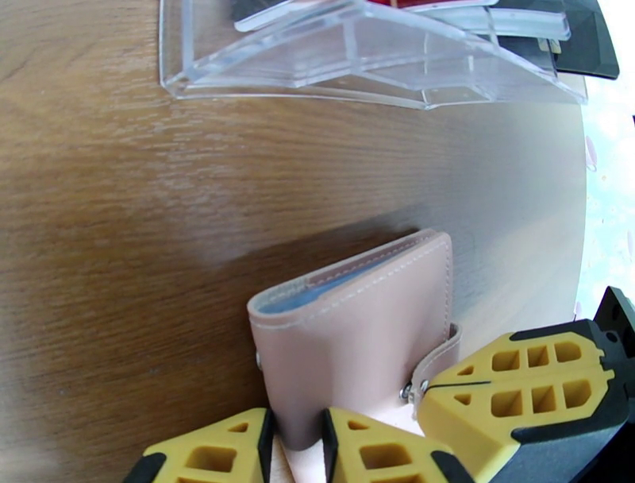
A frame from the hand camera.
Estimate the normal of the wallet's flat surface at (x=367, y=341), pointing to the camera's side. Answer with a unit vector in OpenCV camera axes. [0.60, 0.12, -0.79]
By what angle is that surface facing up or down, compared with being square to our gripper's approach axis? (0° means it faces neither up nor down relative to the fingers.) up by 18°
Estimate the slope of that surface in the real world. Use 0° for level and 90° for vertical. 2°
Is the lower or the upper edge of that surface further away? lower
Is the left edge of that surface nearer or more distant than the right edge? nearer
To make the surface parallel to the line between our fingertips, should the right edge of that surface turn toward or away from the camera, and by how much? turn it toward the camera by 34°
